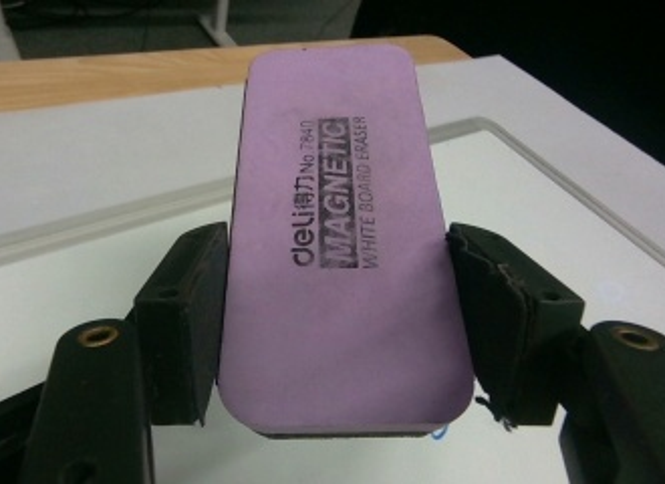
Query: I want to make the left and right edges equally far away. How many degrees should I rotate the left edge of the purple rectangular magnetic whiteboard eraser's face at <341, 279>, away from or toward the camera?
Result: turn it 6 degrees away from the camera
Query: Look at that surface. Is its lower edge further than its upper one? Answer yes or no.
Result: no
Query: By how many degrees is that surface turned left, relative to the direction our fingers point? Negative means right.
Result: -1
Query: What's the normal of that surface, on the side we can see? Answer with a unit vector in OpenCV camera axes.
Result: x=0.08, y=-0.45, z=-0.89
